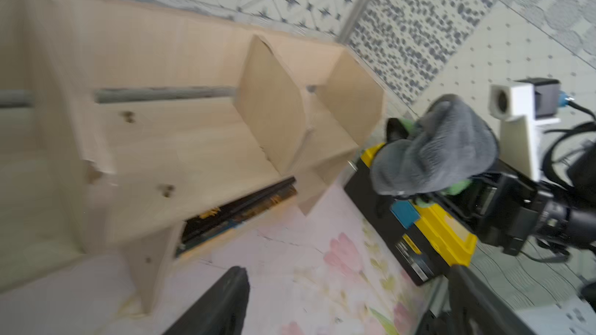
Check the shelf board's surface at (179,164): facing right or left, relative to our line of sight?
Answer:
Right.
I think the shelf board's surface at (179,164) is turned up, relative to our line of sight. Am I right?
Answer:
Yes.
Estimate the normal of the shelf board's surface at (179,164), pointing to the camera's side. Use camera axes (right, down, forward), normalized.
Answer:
x=0.41, y=-0.63, z=-0.66
